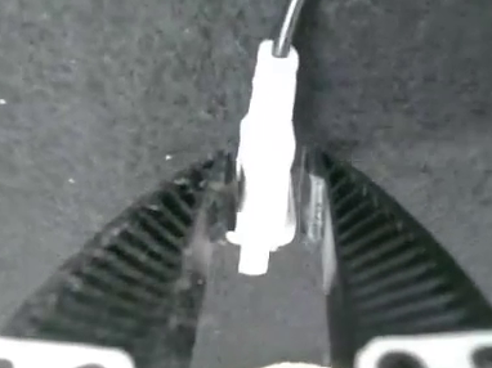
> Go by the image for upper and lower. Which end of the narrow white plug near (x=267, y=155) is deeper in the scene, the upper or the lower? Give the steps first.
Ends: upper (x=276, y=42); lower (x=257, y=275)
Axis, lower to upper (right, down, forward): x=0.05, y=-0.86, z=-0.50
Result: Lower
